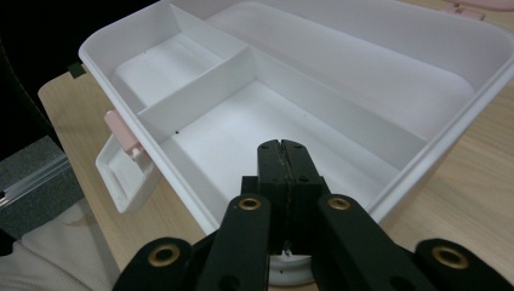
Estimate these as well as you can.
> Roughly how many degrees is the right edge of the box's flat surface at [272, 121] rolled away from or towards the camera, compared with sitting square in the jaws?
Towards by 11°
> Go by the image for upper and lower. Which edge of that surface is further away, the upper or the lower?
Upper
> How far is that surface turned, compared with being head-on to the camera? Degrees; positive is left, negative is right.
10
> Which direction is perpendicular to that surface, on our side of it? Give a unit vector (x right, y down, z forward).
(-0.17, -0.60, -0.78)
